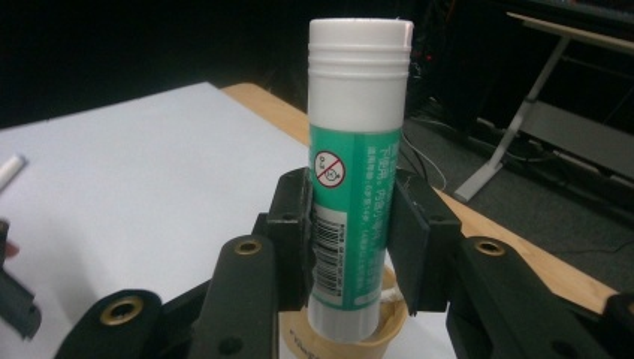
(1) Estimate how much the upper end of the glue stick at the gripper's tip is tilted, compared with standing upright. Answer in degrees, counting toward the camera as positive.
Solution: -16
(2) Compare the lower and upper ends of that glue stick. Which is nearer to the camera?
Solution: Upper
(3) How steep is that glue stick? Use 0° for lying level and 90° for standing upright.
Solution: 70°
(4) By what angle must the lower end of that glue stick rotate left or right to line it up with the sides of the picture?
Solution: Turn it right by 2°
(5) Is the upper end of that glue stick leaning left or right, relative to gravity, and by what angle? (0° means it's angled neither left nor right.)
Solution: Left by 13°
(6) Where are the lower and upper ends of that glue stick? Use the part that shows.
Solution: (347,342) and (356,19)
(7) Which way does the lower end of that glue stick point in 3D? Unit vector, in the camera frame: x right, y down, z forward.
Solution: (0.01, 0.94, 0.35)
